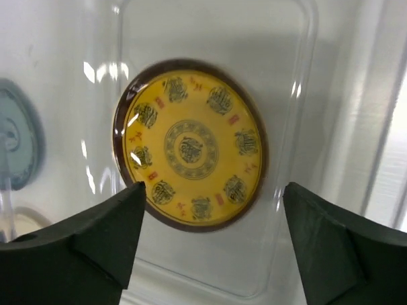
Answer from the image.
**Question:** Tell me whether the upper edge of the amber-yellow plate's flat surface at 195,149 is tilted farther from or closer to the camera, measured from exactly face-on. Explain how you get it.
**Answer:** Normal (right, down, forward): (-0.38, 0.19, -0.91)
Result: closer to the camera

